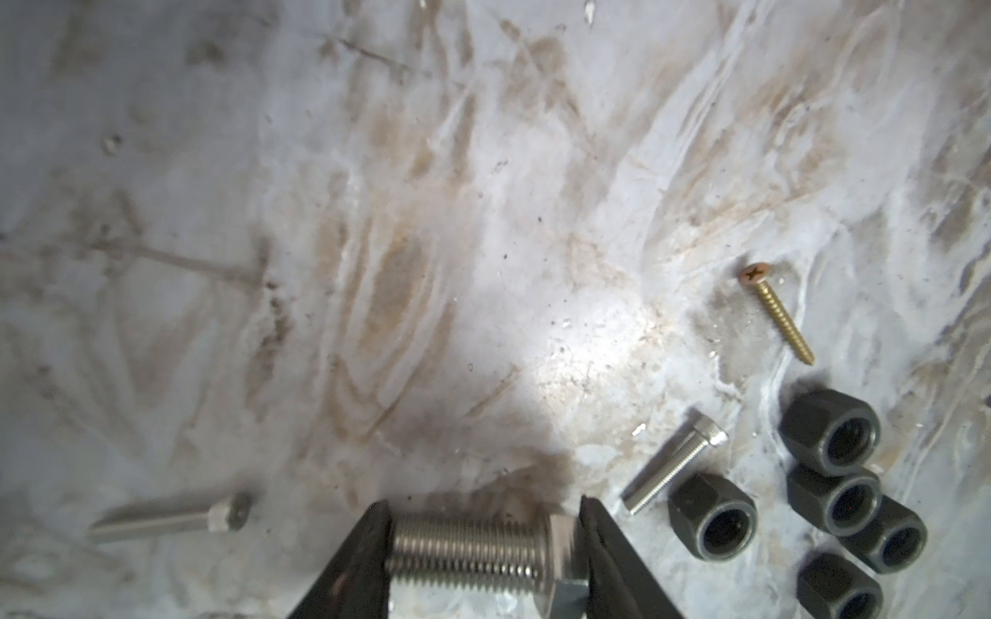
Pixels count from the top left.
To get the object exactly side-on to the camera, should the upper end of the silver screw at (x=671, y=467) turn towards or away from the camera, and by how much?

turn it 4° away from the camera

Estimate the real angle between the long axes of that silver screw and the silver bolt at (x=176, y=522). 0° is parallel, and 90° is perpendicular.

41°

